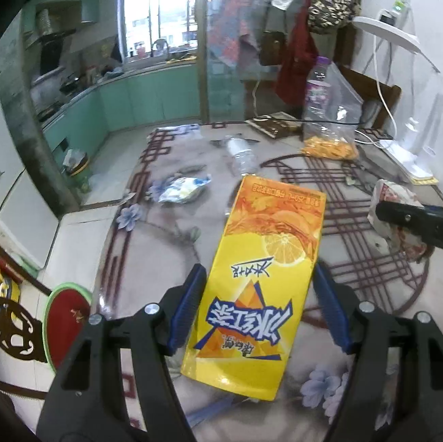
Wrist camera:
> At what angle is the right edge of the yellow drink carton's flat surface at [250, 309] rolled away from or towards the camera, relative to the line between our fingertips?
1 degree towards
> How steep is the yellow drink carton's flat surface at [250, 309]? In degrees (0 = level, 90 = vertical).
13 degrees
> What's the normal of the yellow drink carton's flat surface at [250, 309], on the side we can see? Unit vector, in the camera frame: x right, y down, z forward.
(-0.17, -0.45, -0.88)
